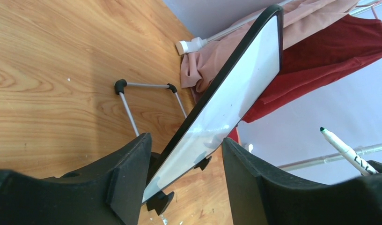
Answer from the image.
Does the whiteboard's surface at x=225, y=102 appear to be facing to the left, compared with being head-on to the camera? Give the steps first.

Normal (right, down, forward): x=0.72, y=0.62, z=-0.30
Result: nope

